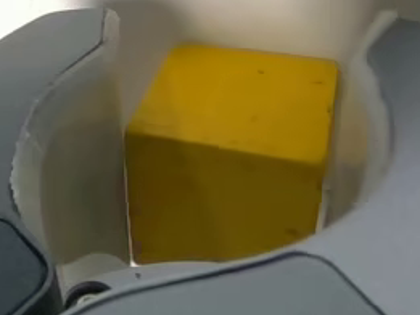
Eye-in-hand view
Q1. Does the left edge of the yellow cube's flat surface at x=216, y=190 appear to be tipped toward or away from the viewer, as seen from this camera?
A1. away from the viewer

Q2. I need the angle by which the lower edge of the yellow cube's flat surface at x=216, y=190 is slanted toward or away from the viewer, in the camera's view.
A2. 29 deg away from the viewer

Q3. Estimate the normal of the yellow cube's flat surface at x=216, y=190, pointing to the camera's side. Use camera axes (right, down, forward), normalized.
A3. (-0.19, 0.44, -0.88)

